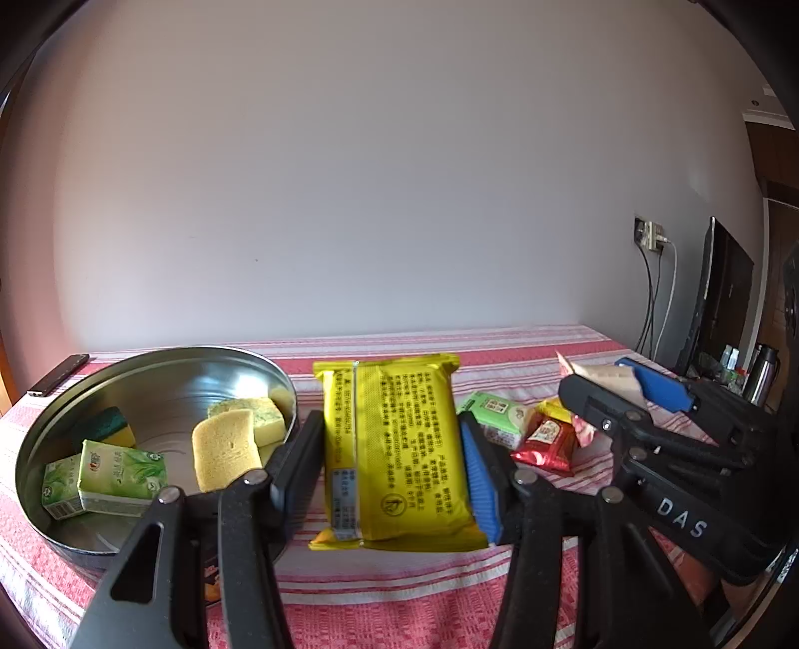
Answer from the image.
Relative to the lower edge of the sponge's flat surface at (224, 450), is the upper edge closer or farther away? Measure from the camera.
farther away
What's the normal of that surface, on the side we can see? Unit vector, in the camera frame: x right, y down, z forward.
(0.26, -0.77, -0.58)
